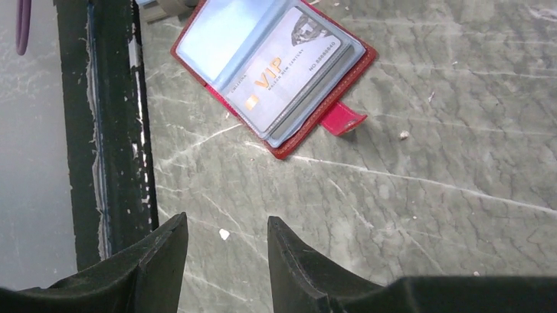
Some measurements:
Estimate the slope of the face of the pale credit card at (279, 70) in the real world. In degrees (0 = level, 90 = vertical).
3 degrees

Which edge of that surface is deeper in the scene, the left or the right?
The left edge

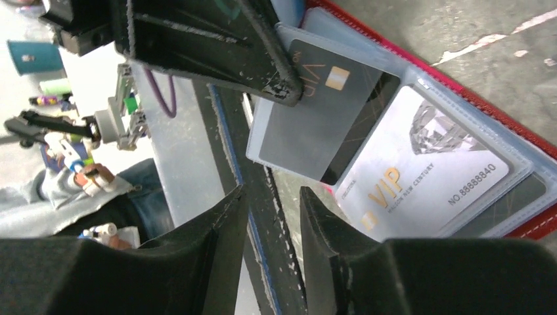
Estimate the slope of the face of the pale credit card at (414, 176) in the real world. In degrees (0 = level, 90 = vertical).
3 degrees

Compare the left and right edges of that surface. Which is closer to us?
The right edge

